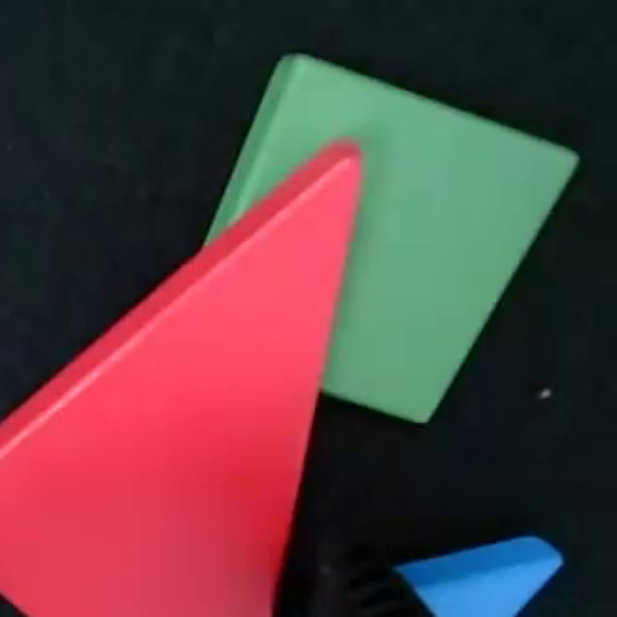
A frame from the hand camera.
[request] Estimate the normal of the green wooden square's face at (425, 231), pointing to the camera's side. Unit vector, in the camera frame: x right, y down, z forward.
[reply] [0.32, 0.23, -0.92]
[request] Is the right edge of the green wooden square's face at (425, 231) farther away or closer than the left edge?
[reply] farther away
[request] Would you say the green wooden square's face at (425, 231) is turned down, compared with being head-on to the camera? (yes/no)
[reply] yes
